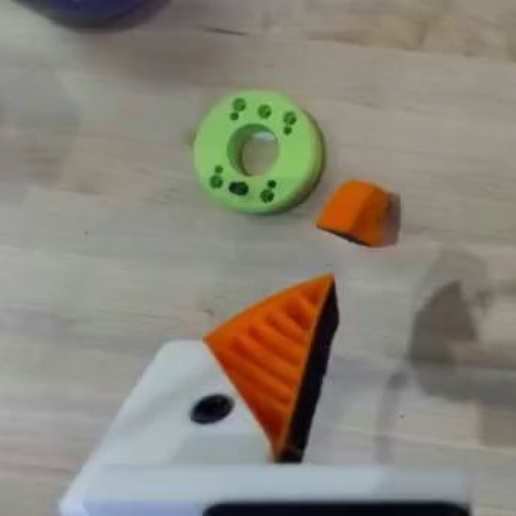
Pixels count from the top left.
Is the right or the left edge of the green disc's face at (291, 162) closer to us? right
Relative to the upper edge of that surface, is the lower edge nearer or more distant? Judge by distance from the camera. nearer
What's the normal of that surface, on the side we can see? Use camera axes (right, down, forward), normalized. [-0.38, -0.07, -0.92]
